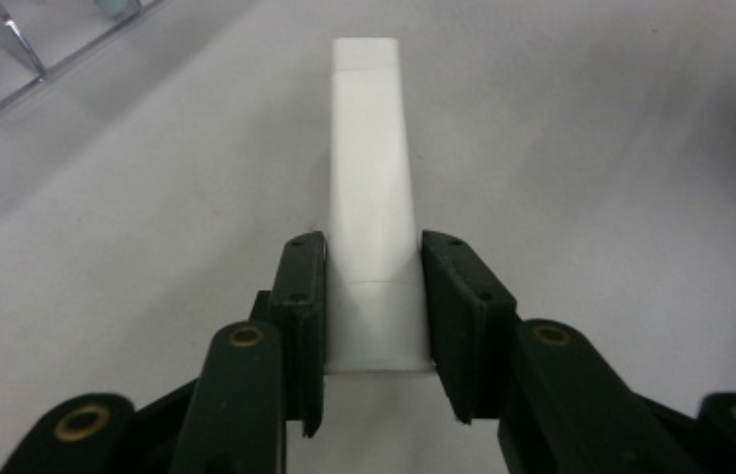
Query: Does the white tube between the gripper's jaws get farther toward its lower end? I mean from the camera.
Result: no
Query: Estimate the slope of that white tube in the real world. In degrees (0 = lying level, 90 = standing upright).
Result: 1 degree
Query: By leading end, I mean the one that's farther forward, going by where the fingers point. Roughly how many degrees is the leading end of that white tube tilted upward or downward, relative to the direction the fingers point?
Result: 51 degrees up
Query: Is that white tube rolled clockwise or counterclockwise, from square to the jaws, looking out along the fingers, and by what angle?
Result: 0 degrees
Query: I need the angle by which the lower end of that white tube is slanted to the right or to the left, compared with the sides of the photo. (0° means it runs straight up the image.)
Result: 2 degrees right
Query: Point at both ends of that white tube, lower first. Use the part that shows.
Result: 376,371 and 368,38
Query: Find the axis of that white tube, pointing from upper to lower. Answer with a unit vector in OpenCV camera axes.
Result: [0.02, 0.93, -0.36]
